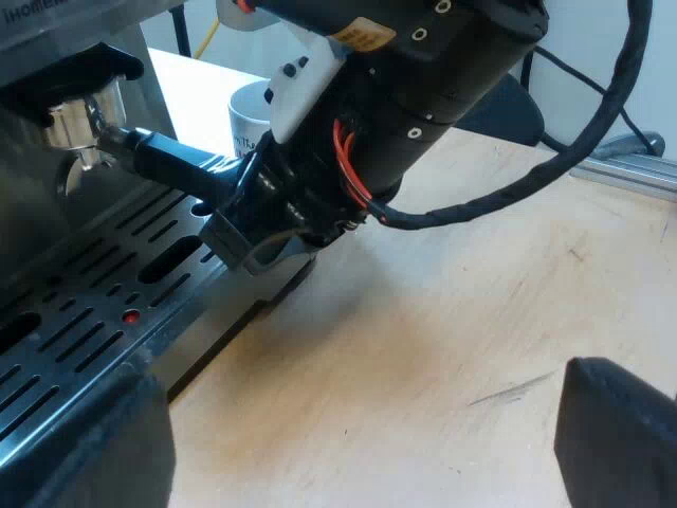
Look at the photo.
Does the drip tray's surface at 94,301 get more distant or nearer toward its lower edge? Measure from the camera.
nearer
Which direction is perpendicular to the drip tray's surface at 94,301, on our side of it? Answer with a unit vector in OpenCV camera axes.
x=-0.01, y=-0.77, z=-0.64
